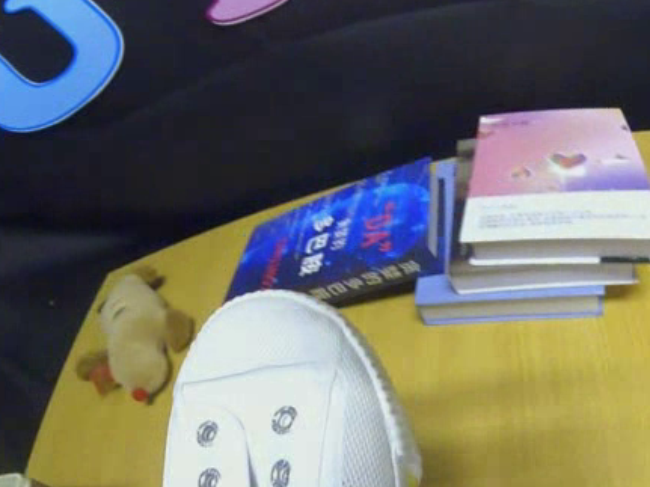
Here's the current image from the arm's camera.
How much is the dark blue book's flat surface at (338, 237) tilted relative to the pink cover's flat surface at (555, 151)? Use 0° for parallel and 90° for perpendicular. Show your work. Normal (right, down, forward): (-0.60, -0.65, -0.47)
Other normal: (-0.43, -0.70, -0.58)
Result: 12°
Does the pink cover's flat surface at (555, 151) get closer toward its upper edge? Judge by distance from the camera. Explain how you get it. Normal (right, down, forward): (-0.43, -0.70, -0.58)
Result: nope
